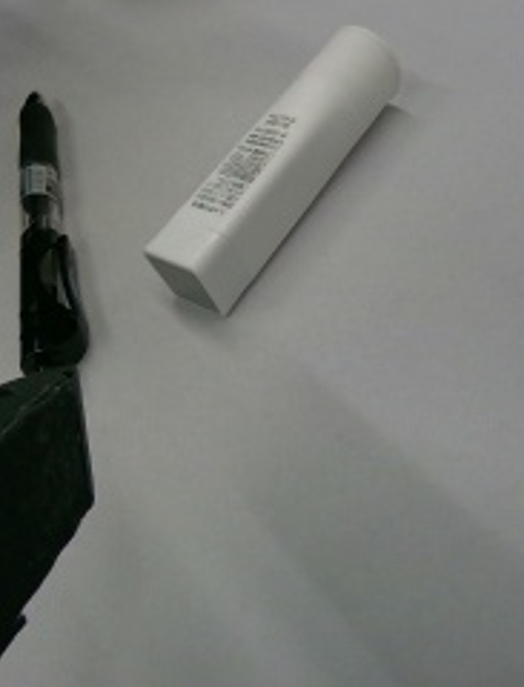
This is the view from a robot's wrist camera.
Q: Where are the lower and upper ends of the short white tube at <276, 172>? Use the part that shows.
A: <175, 293> and <385, 44>
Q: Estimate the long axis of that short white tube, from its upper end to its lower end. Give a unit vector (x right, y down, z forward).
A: x=-0.58, y=0.77, z=-0.26
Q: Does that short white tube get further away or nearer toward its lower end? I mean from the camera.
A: Nearer.
